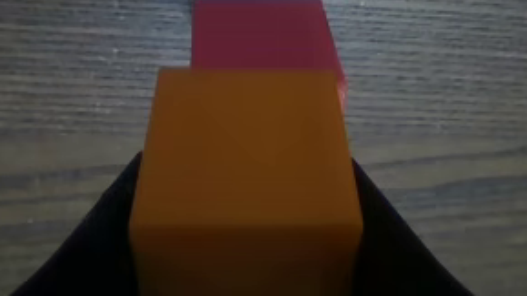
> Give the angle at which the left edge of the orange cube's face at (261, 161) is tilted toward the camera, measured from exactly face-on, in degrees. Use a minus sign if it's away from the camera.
3
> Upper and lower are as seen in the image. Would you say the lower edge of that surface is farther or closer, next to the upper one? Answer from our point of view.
closer
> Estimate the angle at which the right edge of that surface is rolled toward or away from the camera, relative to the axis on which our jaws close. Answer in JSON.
{"direction": "away", "degrees": 3}
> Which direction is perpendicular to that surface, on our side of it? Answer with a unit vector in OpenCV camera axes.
x=0.04, y=-0.50, z=-0.86
